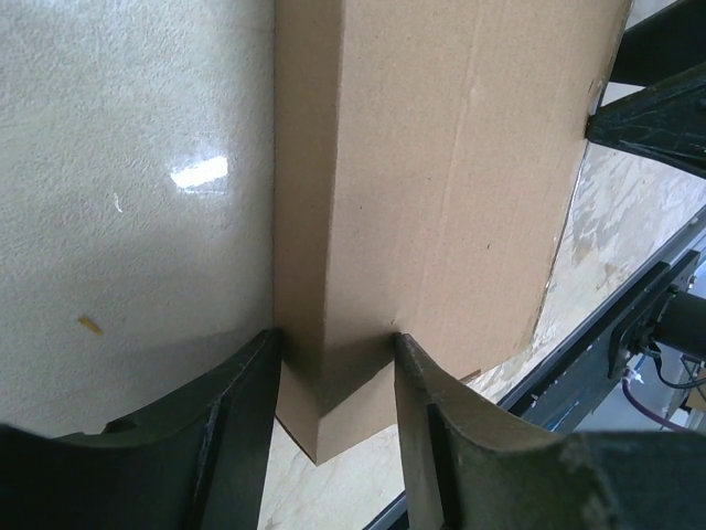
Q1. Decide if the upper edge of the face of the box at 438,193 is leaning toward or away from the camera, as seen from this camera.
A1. Toward

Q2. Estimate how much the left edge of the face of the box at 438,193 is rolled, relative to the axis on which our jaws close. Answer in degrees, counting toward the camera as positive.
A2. 37

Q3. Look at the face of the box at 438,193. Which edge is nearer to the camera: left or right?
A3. Left

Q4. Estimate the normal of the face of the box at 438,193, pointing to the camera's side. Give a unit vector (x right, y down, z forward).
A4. [0.60, 0.38, -0.70]

